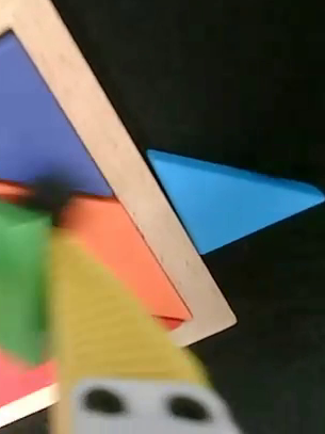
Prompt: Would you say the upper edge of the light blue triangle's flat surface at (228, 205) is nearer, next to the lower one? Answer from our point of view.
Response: Yes

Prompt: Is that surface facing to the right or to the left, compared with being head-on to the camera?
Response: Right

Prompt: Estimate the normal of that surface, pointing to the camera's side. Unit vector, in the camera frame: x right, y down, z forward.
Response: x=0.29, y=0.56, z=-0.77

